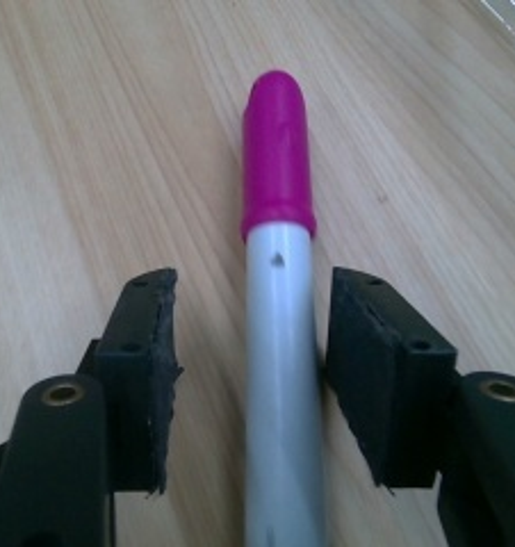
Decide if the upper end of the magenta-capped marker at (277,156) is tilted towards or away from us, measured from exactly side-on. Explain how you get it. Ends: upper (272,71); lower (281,236)
Axis, lower to upper (right, down, forward): (-0.02, -0.89, 0.45)
Result: away
